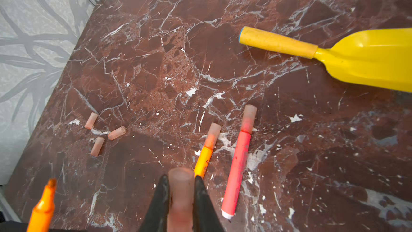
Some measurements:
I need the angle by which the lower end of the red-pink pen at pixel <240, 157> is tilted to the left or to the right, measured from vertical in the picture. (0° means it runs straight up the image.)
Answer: 12 degrees left.
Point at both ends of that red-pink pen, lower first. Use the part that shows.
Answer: <226, 218> and <251, 105>
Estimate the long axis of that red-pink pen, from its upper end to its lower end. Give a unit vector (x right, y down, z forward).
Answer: x=-0.29, y=0.94, z=-0.17
